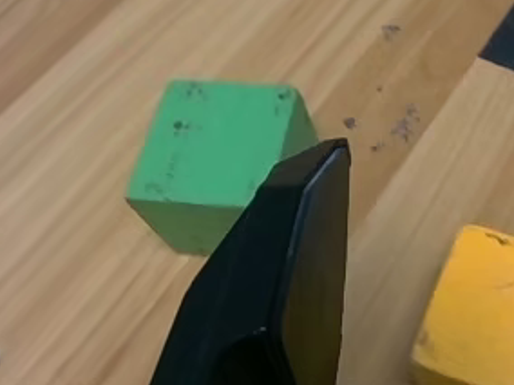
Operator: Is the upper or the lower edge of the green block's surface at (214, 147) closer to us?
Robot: the lower edge
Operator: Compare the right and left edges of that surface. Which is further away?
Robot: the left edge
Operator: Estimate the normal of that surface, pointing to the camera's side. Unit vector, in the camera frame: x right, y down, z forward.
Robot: [-0.26, -0.45, -0.85]
